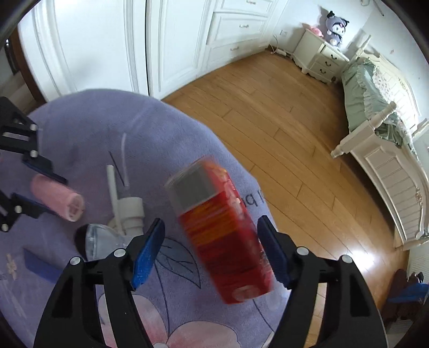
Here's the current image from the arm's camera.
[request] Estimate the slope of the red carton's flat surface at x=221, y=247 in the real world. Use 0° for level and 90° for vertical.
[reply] 29 degrees.
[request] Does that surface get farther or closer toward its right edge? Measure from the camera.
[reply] Closer.
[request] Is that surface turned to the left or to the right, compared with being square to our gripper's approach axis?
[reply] Left.
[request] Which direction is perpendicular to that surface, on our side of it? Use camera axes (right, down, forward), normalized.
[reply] (-0.23, -0.15, -0.96)
